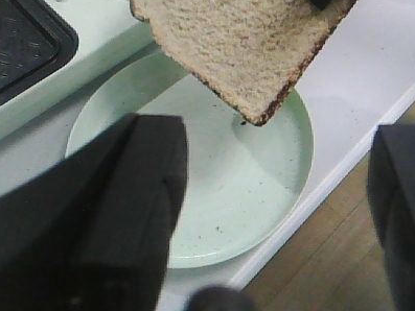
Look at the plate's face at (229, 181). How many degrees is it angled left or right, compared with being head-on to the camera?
3 degrees left
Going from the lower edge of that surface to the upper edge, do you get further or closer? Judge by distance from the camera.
further
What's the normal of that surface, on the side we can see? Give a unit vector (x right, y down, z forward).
(-0.08, -0.45, -0.89)
